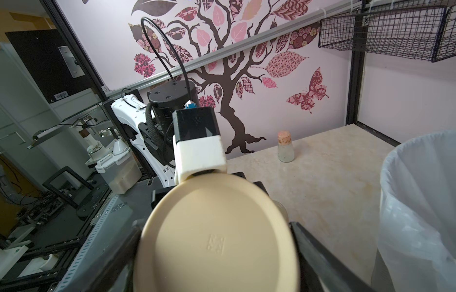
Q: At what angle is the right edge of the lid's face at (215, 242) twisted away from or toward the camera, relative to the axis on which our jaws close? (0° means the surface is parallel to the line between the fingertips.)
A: 4 degrees toward.
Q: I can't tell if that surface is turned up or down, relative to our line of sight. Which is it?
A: Up.
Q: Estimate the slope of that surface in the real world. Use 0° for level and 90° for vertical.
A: 23 degrees.
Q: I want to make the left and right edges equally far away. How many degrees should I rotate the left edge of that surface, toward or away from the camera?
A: Turn it 5 degrees toward the camera.
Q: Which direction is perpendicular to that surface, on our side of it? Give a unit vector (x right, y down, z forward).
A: [-0.02, -0.61, -0.79]
